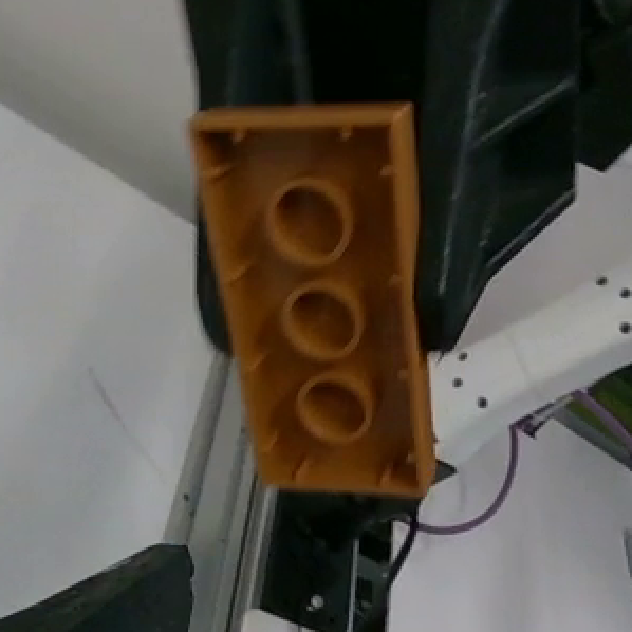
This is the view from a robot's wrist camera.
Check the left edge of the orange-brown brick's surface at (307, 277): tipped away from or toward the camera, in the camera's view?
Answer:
Away
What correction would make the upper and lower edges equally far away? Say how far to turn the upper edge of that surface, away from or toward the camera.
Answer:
Turn it 17 deg away from the camera
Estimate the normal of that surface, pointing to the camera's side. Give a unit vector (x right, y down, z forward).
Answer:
(-0.31, 0.32, -0.89)
